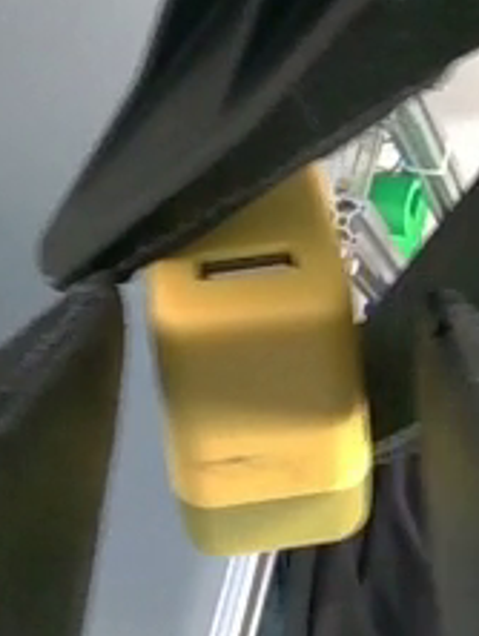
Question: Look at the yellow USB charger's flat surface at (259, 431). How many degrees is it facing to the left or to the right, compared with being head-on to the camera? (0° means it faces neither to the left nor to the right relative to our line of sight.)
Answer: To the right by 7°

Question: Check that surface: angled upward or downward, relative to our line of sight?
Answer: Downward

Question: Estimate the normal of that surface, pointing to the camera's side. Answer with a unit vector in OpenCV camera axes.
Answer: [0.07, 0.62, -0.78]

